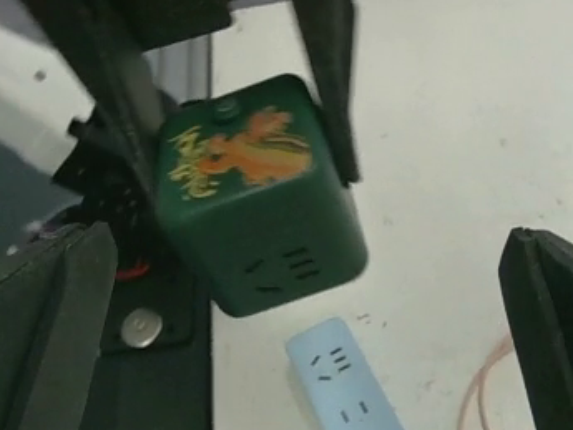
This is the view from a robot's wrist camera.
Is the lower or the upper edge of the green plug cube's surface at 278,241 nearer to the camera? Upper.
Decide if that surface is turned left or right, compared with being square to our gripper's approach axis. Right.
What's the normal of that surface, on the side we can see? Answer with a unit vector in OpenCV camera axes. x=0.13, y=0.64, z=-0.76
